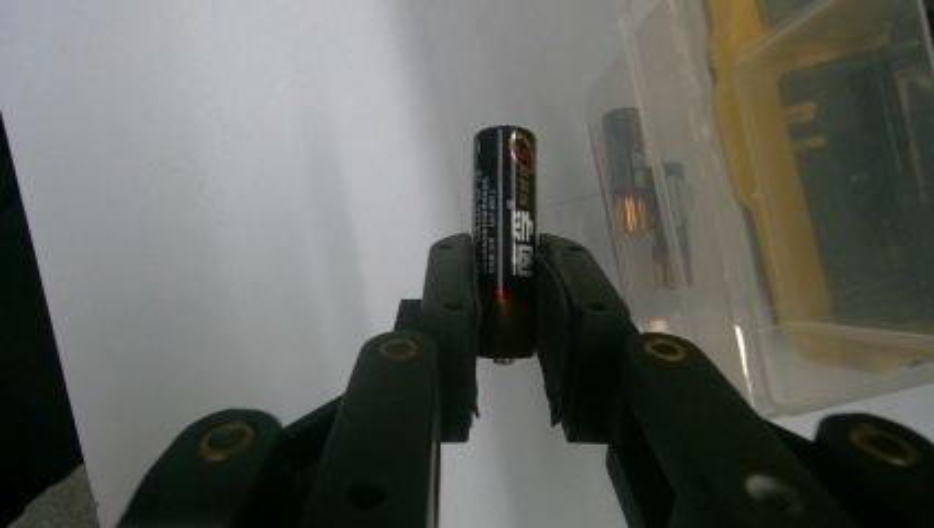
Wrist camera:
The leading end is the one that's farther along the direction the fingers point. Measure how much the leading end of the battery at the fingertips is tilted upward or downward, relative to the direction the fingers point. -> Upward by 68 degrees
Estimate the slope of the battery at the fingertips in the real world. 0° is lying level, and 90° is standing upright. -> 2 degrees
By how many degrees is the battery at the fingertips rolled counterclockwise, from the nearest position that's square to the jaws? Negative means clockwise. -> 0
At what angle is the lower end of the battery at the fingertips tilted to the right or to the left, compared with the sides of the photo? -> 0 degrees
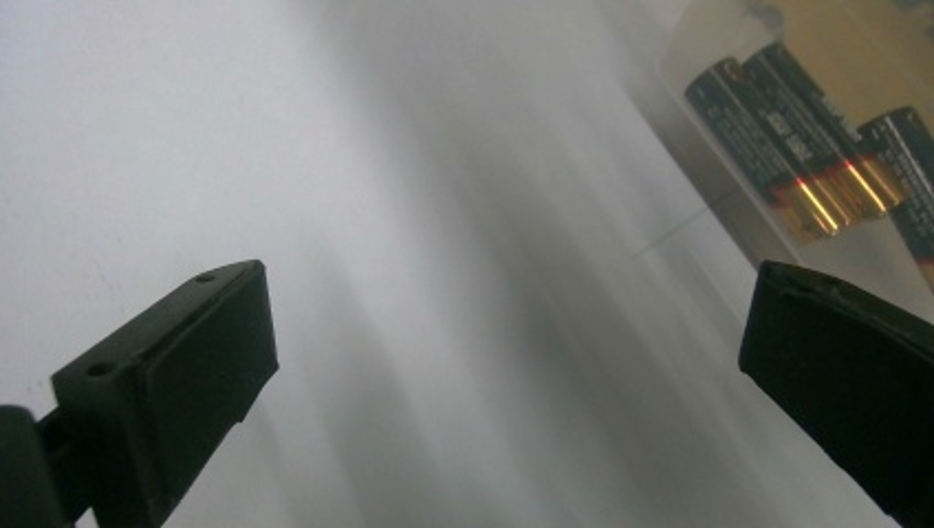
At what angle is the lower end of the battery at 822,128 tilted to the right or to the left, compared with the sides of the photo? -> To the right by 39 degrees
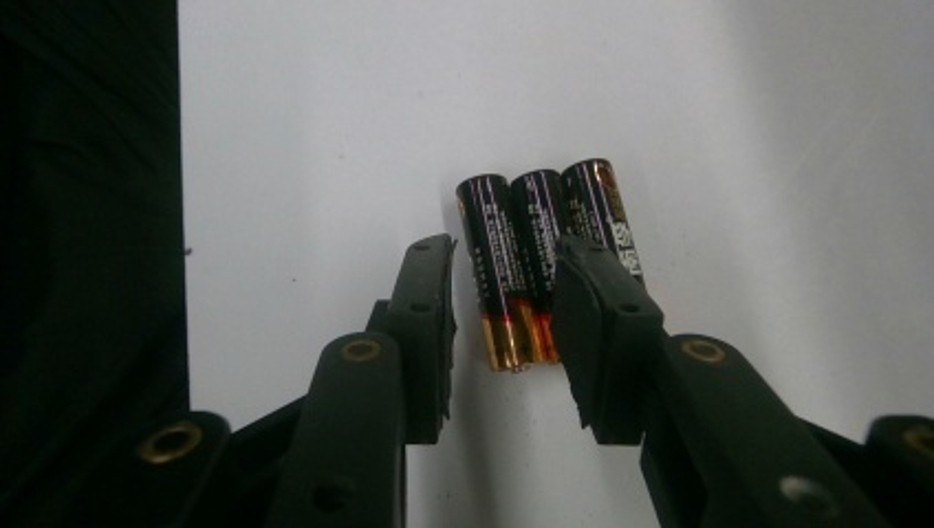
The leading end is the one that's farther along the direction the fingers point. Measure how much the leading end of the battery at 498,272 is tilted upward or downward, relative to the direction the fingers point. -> Upward by 61 degrees
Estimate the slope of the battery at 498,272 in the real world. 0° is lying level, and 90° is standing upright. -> 2 degrees
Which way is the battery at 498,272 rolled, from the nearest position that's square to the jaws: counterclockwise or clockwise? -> Counterclockwise
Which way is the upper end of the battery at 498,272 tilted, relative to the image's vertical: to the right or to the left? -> To the left
